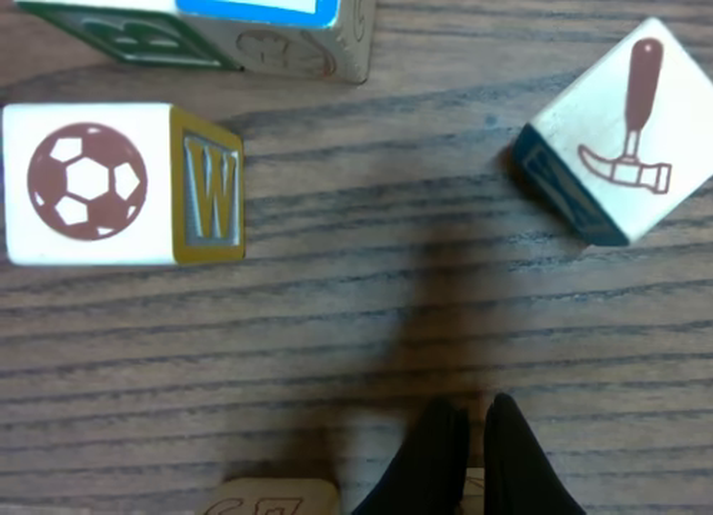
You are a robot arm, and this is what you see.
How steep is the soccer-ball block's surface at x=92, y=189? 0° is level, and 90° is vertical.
1°
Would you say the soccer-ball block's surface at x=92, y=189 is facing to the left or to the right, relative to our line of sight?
to the left
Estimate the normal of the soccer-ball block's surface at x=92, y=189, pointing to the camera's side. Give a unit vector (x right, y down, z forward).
(-0.20, 0.04, -0.98)
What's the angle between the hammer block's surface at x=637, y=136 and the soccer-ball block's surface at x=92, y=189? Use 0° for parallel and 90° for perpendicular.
0°
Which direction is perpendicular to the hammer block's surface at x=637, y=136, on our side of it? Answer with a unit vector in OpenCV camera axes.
(-0.20, 0.04, -0.98)
